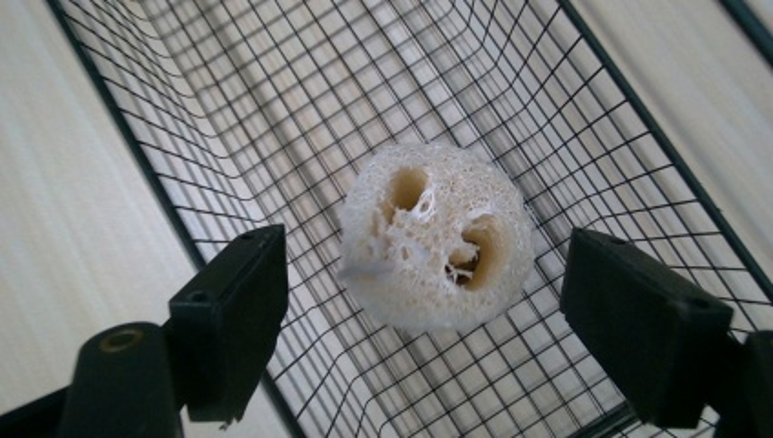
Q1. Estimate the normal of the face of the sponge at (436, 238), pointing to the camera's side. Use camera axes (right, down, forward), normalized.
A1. (0.11, -0.20, -0.97)

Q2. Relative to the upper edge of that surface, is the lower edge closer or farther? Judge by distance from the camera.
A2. closer

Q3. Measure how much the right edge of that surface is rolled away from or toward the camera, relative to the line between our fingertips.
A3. away by 6 deg

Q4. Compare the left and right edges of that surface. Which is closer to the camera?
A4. left

